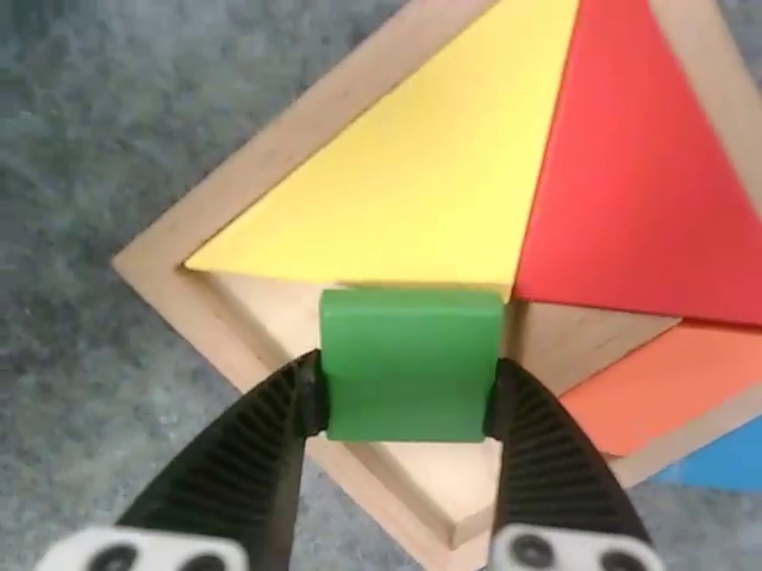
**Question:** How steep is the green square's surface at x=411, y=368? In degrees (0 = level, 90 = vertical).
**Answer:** 4 degrees

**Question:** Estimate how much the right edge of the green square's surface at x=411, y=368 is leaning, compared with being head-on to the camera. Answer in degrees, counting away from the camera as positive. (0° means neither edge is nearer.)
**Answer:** 3

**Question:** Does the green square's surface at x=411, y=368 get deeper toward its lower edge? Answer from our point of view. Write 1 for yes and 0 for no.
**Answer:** 1

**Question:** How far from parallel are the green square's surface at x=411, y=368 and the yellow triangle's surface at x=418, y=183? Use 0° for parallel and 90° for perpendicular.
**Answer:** 6 degrees

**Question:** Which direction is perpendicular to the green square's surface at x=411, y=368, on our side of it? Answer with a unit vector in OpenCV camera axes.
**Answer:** (-0.01, 0.44, -0.90)

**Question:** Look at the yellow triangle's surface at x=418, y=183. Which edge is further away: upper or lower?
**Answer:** lower

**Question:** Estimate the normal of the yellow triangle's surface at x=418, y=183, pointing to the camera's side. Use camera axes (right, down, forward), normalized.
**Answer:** (-0.04, 0.35, -0.94)

